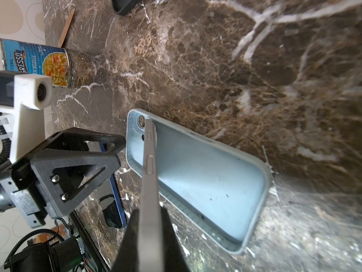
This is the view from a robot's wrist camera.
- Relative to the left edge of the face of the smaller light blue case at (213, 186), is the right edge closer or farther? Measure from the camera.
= closer
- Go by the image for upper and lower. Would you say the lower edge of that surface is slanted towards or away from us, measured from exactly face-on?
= away from us
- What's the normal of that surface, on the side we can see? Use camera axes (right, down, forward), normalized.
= (-0.59, 0.17, -0.79)
